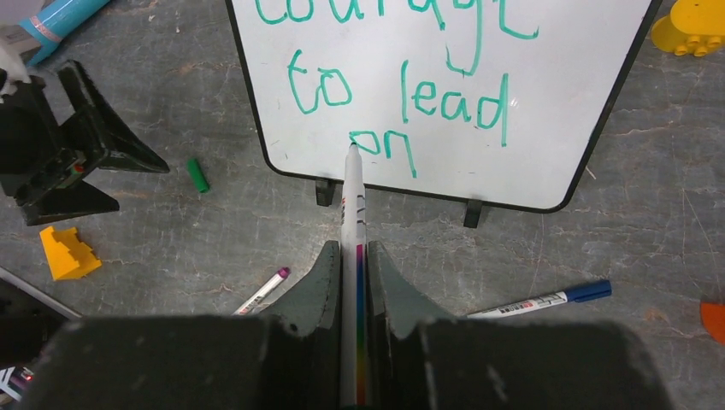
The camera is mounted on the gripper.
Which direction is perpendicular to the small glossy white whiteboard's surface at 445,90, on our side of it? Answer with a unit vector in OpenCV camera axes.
x=-0.27, y=0.65, z=-0.71
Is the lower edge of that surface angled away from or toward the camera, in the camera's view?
away from the camera
